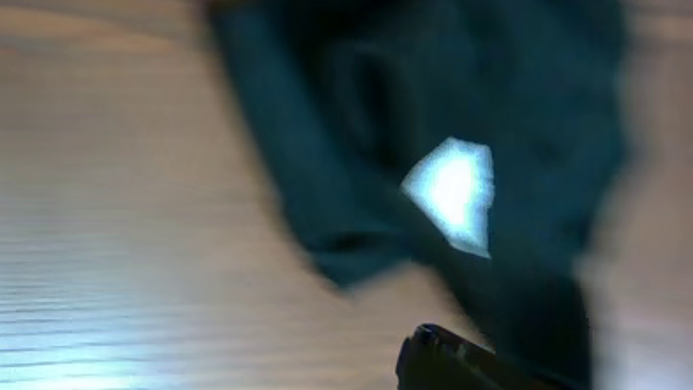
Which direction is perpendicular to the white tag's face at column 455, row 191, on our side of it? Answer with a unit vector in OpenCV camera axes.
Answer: [0.63, 0.18, -0.76]
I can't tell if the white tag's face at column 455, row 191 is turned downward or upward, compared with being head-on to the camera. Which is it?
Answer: Downward
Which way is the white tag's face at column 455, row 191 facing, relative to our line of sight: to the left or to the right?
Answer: To the right
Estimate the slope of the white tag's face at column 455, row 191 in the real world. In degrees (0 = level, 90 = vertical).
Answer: 7°
